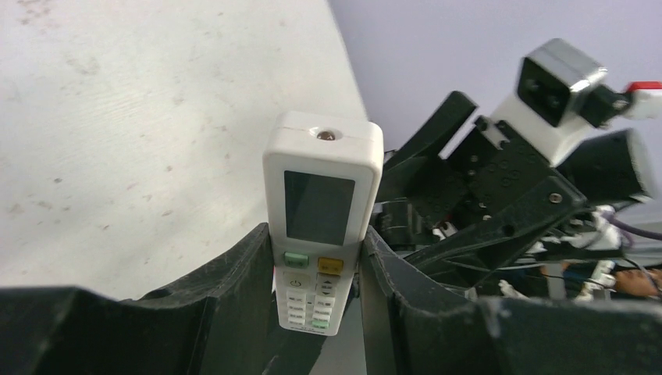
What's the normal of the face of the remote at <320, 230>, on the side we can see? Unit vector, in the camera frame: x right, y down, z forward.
x=-0.13, y=0.71, z=-0.69

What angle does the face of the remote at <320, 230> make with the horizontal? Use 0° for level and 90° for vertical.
81°

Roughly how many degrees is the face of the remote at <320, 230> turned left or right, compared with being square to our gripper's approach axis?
Left by 7°

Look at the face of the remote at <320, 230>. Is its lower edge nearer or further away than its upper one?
Further away

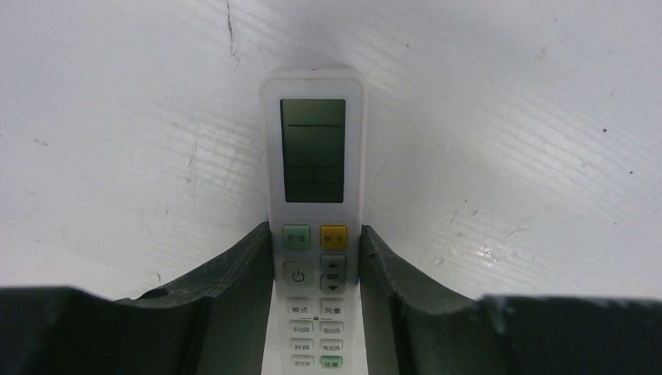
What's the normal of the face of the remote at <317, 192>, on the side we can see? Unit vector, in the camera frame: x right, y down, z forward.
x=0.00, y=0.44, z=-0.90

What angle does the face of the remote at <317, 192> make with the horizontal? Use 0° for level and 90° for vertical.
3°

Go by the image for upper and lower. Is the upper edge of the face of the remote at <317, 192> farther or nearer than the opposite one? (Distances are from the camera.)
Nearer

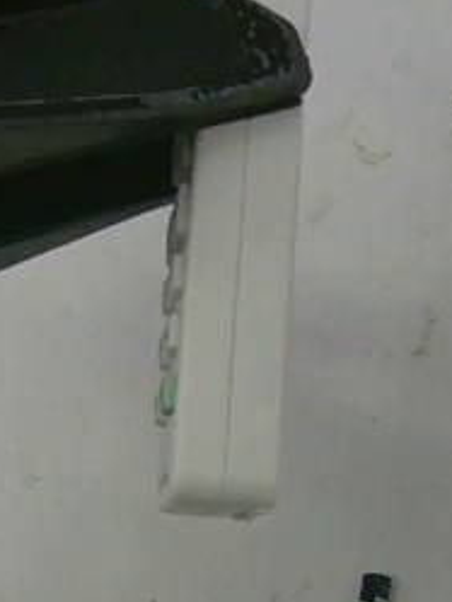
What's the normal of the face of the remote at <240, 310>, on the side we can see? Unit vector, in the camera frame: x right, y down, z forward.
x=0.17, y=-0.28, z=-0.94

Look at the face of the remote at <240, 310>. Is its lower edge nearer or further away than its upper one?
Nearer

